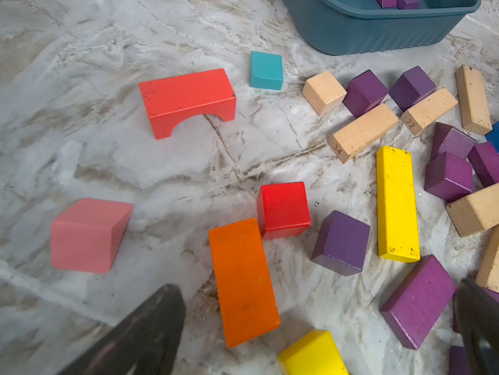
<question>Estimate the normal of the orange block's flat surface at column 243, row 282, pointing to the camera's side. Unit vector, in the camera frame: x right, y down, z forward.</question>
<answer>[0.06, -0.36, -0.93]</answer>
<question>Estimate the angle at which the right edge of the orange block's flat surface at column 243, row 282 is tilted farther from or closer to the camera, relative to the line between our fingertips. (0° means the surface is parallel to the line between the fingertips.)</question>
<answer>17 degrees farther</answer>
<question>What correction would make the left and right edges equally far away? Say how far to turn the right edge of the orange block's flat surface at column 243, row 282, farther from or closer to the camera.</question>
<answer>turn it 2 degrees closer to the camera</answer>
